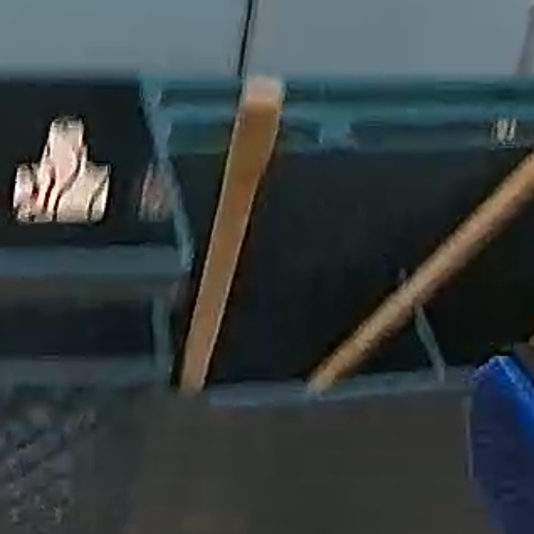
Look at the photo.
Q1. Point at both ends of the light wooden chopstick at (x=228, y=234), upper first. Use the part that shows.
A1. (x=267, y=77) and (x=187, y=391)

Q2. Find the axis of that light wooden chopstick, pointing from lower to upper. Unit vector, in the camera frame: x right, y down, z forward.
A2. x=0.19, y=-0.62, z=-0.76

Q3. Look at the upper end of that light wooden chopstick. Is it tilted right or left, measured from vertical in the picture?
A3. right

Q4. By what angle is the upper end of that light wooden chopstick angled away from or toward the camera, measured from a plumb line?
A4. 9° toward

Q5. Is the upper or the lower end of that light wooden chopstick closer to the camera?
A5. upper

